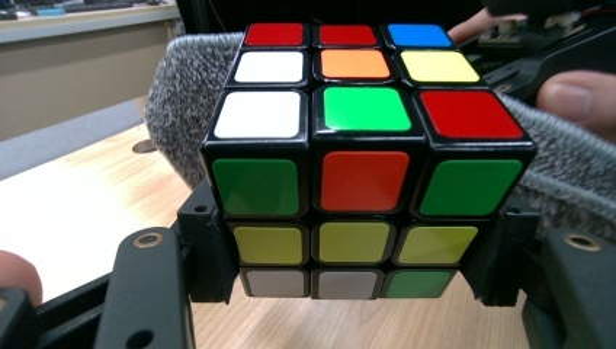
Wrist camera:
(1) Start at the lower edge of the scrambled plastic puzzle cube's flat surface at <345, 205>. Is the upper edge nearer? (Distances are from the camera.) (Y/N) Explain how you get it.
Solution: Normal (right, down, forward): x=-0.02, y=0.69, z=-0.72
Result: Y
